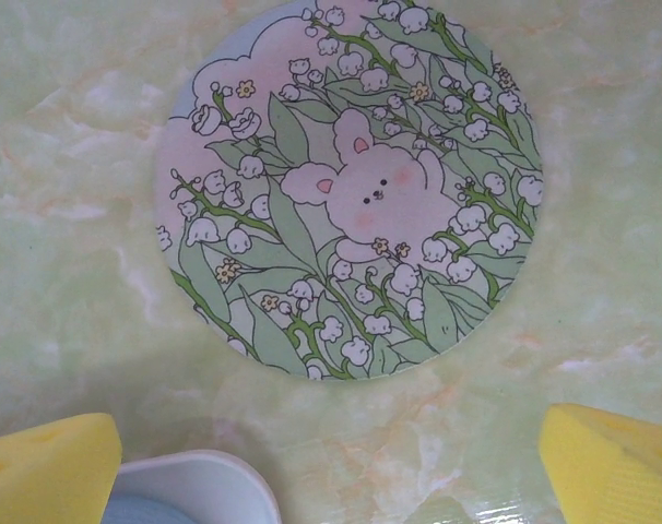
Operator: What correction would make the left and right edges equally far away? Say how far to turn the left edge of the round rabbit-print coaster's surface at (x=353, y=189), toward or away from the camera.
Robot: turn it 1° toward the camera
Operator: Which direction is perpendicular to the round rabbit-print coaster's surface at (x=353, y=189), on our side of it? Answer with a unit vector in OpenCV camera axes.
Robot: [-0.07, -0.04, -1.00]
